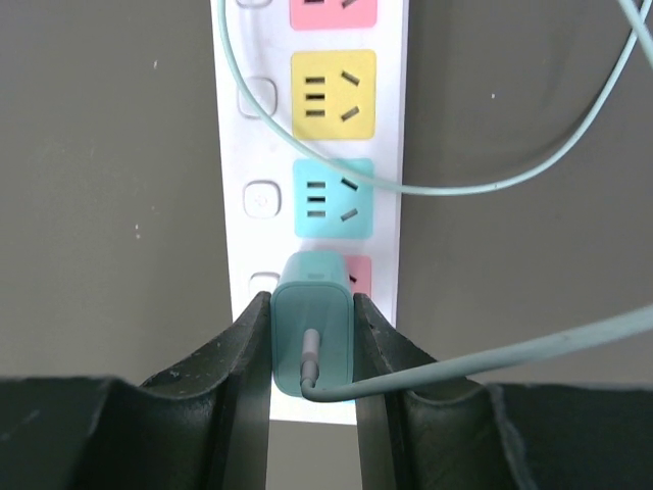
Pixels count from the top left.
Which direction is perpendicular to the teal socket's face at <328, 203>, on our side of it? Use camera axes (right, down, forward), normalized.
[-0.14, 0.19, -0.97]
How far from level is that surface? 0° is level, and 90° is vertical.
5 degrees
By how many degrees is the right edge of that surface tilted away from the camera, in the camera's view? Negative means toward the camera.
-8
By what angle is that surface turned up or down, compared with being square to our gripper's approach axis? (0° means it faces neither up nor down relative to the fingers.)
39 degrees up
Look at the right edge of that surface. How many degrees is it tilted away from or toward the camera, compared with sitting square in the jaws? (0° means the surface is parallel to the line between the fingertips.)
9 degrees toward
